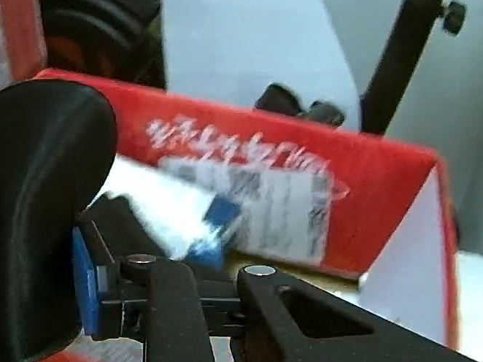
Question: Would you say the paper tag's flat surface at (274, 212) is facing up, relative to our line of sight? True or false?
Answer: False.

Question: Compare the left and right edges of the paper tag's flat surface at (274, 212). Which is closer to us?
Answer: Right.

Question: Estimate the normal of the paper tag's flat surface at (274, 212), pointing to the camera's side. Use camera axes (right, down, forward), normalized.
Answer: x=-0.22, y=0.47, z=-0.85

